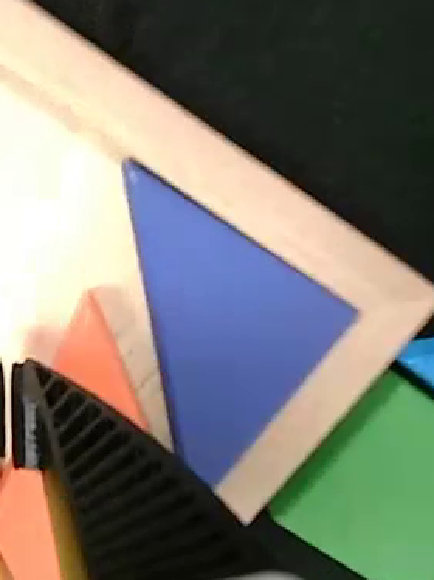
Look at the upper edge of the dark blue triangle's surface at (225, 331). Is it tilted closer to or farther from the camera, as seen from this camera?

Closer.

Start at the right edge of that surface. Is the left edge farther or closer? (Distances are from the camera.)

Closer.

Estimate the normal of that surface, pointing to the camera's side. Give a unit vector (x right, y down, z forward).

[0.18, 0.31, -0.93]

